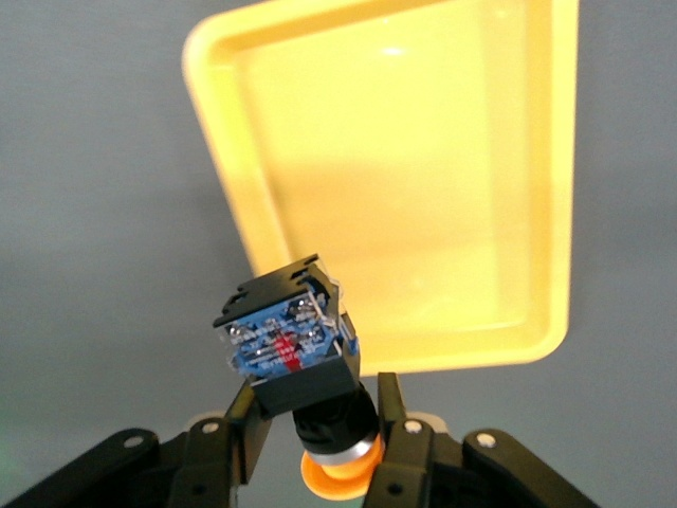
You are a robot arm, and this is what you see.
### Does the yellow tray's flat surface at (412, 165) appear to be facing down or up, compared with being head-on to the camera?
down

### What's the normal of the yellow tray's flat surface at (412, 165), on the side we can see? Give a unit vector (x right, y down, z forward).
(-0.12, 0.46, -0.88)

